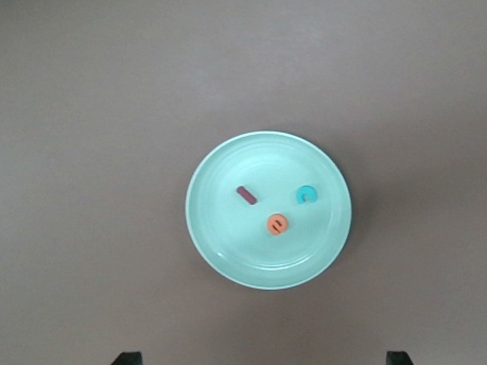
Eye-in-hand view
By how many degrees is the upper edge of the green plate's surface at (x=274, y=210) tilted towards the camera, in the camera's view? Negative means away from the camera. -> 14
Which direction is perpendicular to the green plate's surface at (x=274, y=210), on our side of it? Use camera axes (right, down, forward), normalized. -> (-0.12, 0.17, -0.98)
